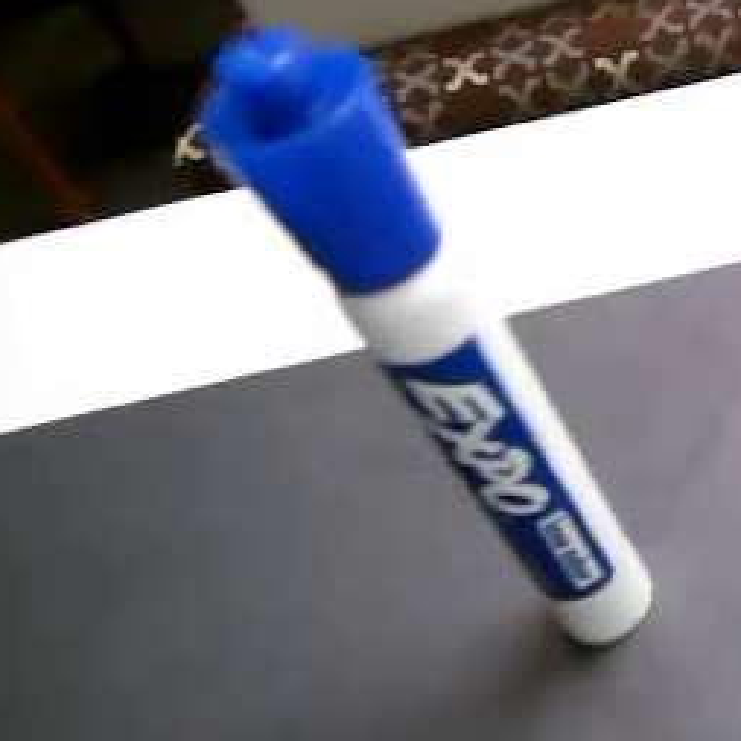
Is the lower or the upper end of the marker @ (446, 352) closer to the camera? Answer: Upper.
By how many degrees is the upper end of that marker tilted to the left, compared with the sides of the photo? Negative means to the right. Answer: 33
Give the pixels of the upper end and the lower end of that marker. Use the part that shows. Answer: (243, 34) and (626, 635)
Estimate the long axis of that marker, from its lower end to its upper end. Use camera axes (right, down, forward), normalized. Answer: (-0.44, -0.64, -0.63)
